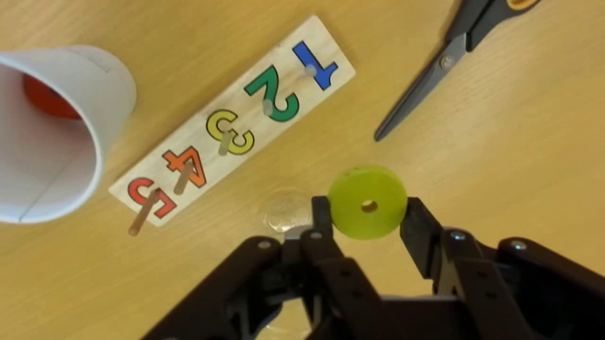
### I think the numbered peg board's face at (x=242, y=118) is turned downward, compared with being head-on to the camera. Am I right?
yes

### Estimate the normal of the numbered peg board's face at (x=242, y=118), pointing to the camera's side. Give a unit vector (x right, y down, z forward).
[0.13, 0.47, -0.87]

